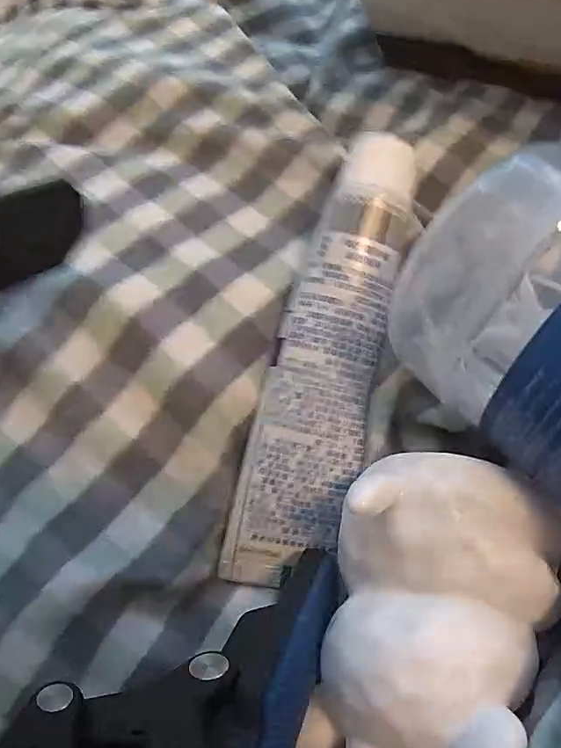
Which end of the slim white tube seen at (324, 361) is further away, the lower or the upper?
upper
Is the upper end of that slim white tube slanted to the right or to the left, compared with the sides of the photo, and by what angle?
right by 15 deg
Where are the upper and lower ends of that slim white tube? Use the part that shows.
(396, 136) and (270, 591)
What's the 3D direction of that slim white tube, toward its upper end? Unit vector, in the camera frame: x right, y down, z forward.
[0.27, -0.95, 0.18]
